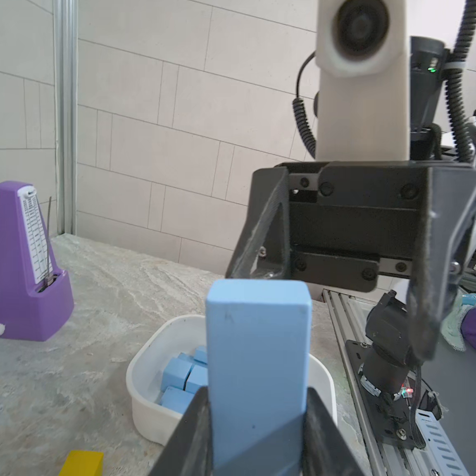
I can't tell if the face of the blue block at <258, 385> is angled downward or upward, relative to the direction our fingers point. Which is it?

Up

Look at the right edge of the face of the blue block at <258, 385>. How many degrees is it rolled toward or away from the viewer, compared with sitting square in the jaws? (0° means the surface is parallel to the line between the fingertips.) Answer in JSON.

{"direction": "toward", "degrees": 3}

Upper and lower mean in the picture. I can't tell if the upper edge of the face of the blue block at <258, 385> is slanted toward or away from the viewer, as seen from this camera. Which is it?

Toward

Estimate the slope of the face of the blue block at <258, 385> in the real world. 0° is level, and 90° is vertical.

81°

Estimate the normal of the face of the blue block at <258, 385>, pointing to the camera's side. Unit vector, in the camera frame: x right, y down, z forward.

x=-0.13, y=0.17, z=-0.98

